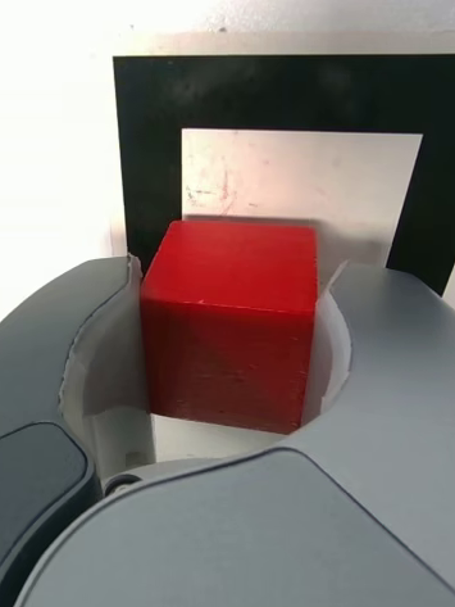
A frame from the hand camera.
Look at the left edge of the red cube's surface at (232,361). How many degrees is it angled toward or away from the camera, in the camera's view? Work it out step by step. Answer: Normal (right, down, forward): (-0.13, 0.53, -0.84)
Result: Away from the camera by 9°.
